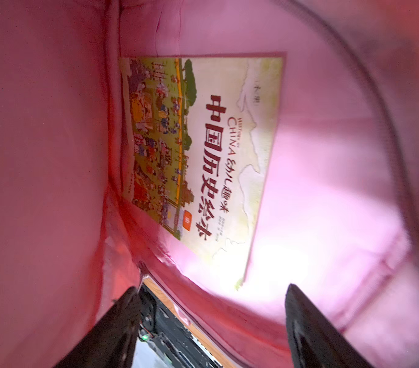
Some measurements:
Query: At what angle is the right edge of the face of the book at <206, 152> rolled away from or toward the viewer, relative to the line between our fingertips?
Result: Toward by 42 deg
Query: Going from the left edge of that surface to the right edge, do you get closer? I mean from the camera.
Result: Yes
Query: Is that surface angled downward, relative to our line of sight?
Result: Yes
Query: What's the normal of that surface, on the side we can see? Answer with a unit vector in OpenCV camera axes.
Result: [-0.67, 0.30, -0.67]
